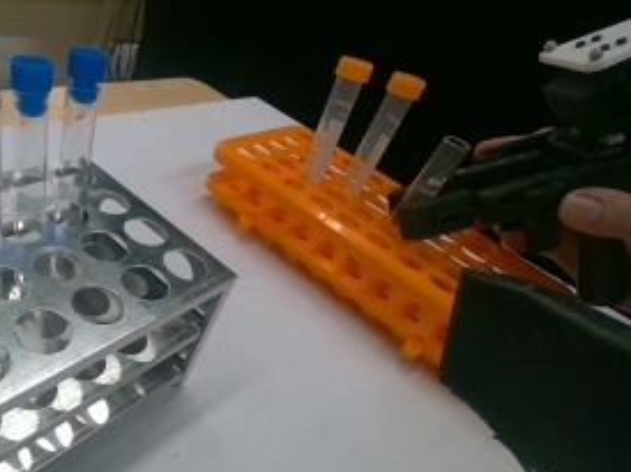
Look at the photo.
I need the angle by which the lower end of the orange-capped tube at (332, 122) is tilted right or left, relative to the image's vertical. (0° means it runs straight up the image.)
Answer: Left by 22°.
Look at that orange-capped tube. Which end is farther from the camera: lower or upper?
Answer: Lower.
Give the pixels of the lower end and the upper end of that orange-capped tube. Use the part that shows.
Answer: (308, 181) and (358, 59)
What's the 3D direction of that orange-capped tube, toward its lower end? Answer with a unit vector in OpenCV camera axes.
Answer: [-0.36, 0.86, 0.37]
